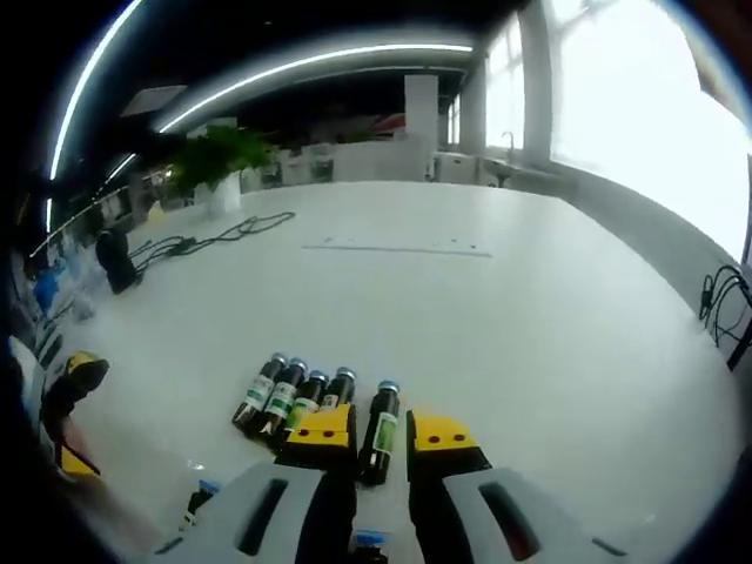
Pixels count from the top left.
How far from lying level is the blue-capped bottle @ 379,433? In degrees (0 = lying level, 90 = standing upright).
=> 1°
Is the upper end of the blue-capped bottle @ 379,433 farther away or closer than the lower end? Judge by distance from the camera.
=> farther away
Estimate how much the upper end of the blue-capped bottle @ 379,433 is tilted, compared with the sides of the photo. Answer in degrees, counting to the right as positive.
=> 11
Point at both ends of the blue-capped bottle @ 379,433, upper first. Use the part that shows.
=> 389,380 and 369,484
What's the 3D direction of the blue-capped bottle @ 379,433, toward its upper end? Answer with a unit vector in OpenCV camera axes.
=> (0.19, -0.55, 0.81)
